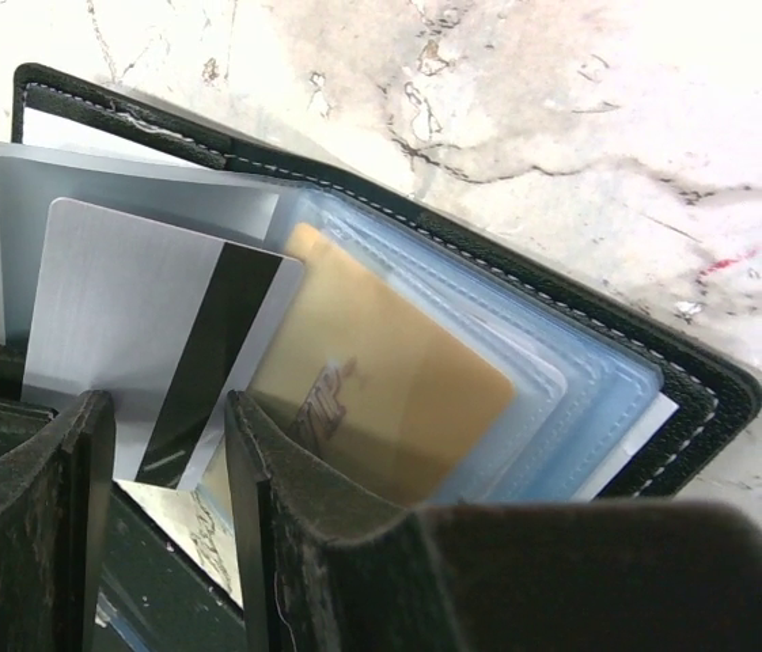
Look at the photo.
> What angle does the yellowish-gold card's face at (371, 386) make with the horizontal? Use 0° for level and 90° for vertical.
4°.
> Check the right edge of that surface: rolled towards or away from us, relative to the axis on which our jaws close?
Towards us.
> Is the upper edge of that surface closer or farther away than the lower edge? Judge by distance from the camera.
Closer.
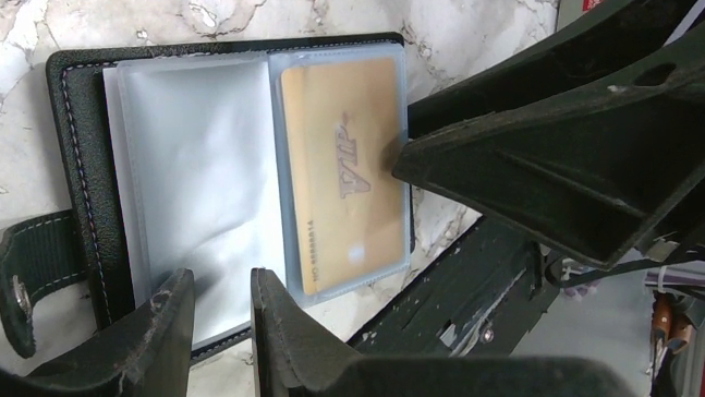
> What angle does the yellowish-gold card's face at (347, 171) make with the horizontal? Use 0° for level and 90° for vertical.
5°.
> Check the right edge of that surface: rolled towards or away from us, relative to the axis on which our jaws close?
Away from us.
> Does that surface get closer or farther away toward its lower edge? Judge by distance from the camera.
Farther away.
